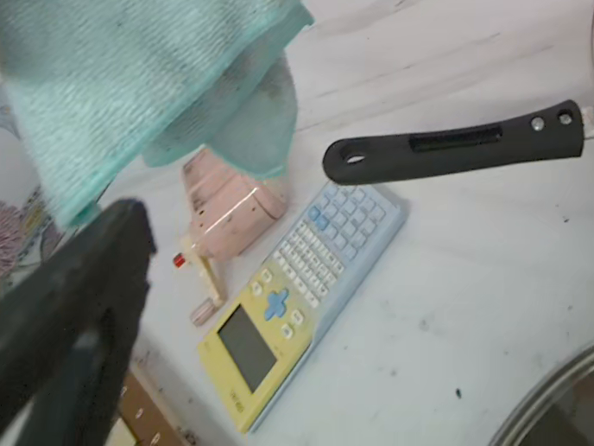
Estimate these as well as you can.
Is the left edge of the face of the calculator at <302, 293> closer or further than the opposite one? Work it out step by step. Normal (right, down, forward): [-0.53, -0.43, -0.73]
Result: further
